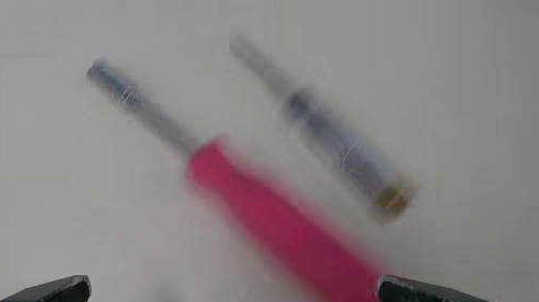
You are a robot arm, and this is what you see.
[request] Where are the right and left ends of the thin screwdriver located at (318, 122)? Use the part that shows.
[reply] (404, 209) and (231, 36)
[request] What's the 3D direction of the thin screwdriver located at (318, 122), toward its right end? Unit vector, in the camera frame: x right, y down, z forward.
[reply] (0.56, 0.63, -0.54)
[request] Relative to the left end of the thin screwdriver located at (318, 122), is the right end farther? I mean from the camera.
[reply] no
